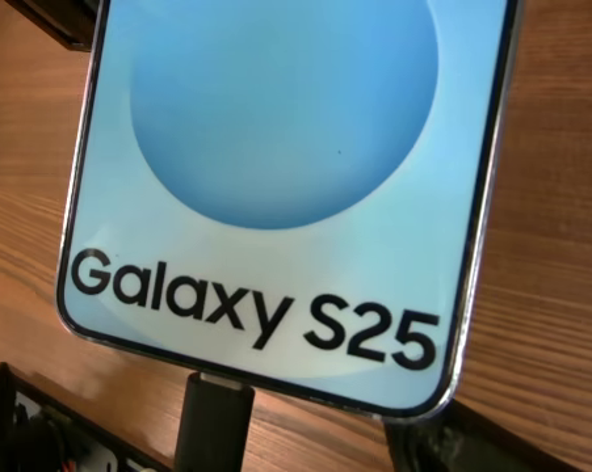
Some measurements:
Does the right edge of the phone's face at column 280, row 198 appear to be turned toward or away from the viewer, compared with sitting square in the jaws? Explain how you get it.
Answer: Normal (right, down, forward): (-0.09, -0.06, -0.99)
Line between the fingertips: (0.98, 0.01, 0.22)
Result: Toward the viewer.
